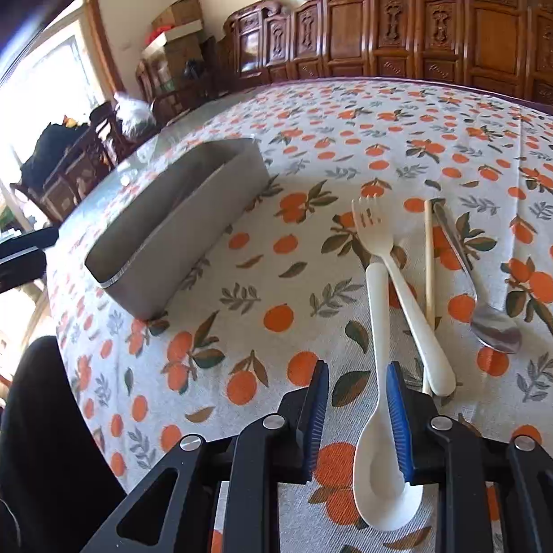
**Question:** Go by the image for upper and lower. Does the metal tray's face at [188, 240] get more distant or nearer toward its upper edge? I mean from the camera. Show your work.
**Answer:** Normal (right, down, forward): (0.78, 0.27, -0.57)
Result: Nearer.

